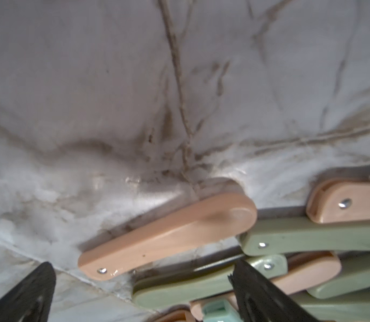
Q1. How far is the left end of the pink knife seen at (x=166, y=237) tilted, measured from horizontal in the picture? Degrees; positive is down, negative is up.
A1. 21

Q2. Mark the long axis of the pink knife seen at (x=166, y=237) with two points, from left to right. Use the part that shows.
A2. (x=78, y=271) and (x=254, y=204)

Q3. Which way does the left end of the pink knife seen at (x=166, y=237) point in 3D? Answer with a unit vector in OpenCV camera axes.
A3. [-0.91, 0.41, -0.01]

